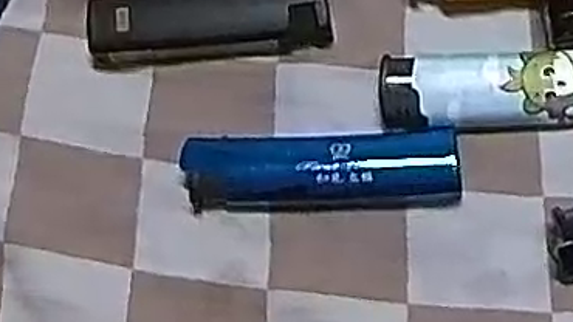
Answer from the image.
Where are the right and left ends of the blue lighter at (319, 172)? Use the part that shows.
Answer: (460, 165) and (179, 171)
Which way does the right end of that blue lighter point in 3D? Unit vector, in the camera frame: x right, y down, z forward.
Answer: (0.99, -0.03, -0.12)
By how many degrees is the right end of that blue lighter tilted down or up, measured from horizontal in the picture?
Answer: 1° up
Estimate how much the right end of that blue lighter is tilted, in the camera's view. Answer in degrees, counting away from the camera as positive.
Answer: -5
